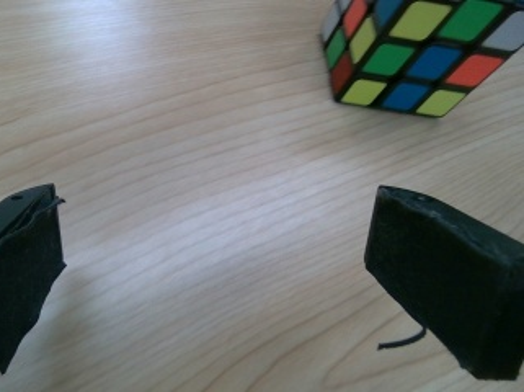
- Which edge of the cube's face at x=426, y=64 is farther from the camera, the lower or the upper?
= Lower
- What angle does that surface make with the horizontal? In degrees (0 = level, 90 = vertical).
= 87 degrees
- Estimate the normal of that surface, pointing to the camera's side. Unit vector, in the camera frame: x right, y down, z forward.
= [0.01, 0.83, -0.55]
